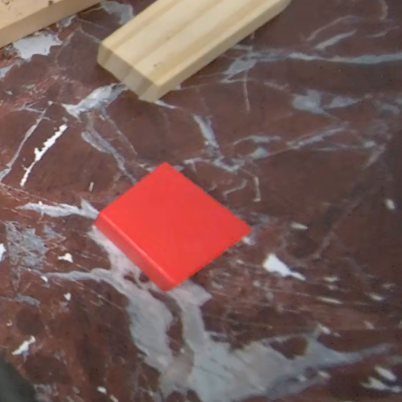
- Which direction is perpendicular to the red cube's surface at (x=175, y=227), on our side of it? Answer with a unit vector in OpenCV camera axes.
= (0.25, -0.33, -0.91)
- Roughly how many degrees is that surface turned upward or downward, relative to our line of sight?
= 17 degrees upward
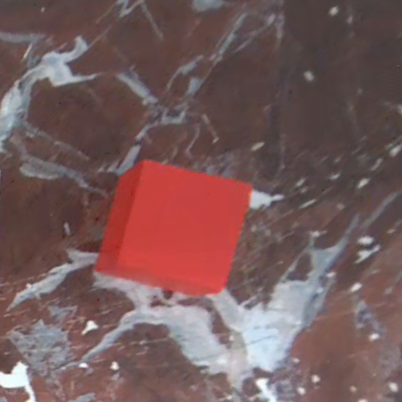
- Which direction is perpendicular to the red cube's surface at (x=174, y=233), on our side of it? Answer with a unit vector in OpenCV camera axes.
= (0.49, -0.18, -0.85)
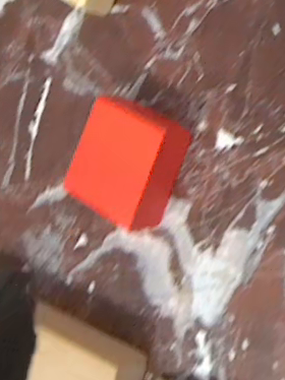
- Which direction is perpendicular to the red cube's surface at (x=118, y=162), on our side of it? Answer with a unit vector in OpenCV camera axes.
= (-0.62, 0.00, -0.79)
